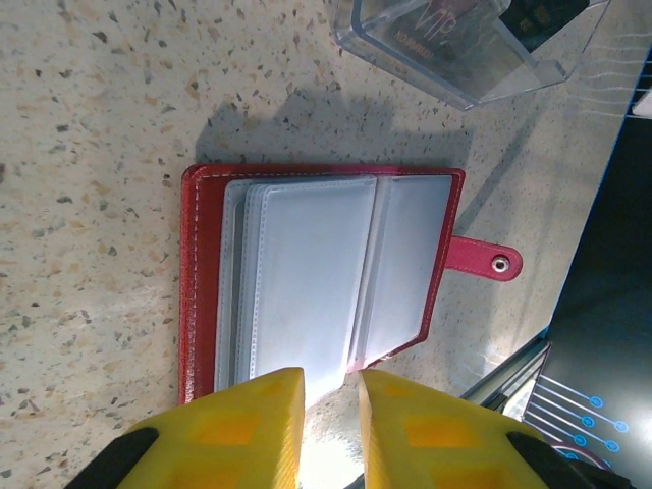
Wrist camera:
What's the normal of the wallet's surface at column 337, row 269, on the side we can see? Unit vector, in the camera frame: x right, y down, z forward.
[0.74, 0.29, -0.61]
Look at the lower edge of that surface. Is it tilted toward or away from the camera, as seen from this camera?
away
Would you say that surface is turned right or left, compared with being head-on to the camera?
right
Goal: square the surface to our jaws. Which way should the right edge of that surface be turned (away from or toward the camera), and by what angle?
turn it 49° toward the camera
